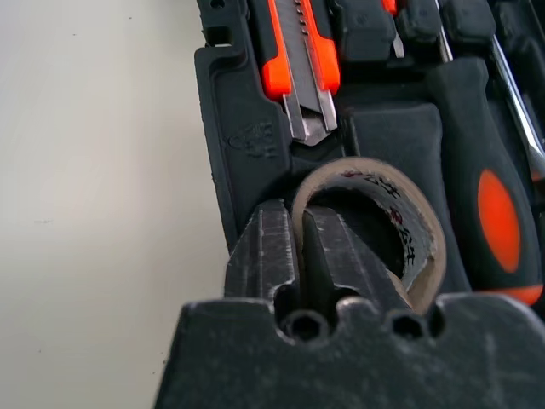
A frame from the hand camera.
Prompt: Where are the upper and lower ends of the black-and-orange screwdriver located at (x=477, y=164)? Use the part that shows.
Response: (x=441, y=27) and (x=513, y=305)

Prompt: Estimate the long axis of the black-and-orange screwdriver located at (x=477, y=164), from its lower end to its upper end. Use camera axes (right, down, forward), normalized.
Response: (-0.12, -0.97, 0.21)

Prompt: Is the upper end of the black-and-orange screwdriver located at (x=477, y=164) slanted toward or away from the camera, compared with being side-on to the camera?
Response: away from the camera

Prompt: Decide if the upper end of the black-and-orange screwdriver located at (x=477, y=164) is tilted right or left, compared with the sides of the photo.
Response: left

